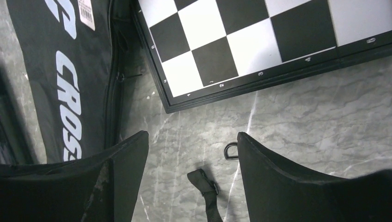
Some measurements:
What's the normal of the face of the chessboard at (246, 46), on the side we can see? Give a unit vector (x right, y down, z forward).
[-0.42, 0.30, -0.85]

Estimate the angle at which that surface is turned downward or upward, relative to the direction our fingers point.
31° upward.

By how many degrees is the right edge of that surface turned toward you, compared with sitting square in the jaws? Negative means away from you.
24

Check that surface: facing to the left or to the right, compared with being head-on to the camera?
To the left.

